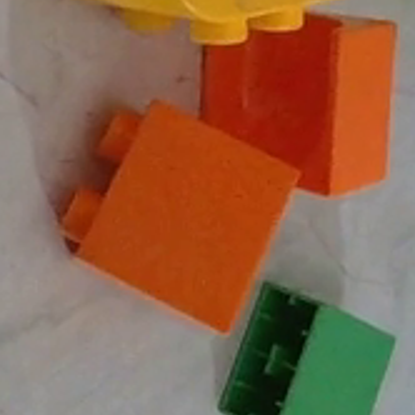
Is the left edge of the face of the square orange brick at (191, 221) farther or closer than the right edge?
closer
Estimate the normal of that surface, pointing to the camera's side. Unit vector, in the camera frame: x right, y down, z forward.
[0.18, -0.09, -0.98]
